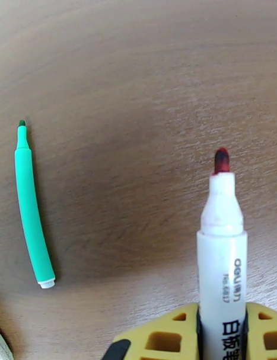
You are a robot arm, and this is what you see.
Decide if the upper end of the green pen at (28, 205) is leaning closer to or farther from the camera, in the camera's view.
farther from the camera
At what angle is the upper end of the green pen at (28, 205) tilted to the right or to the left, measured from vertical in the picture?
to the left by 9°
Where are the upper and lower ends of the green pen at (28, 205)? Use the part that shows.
(22, 120) and (48, 287)
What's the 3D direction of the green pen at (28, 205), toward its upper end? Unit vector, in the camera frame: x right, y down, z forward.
(-0.22, -0.96, 0.17)
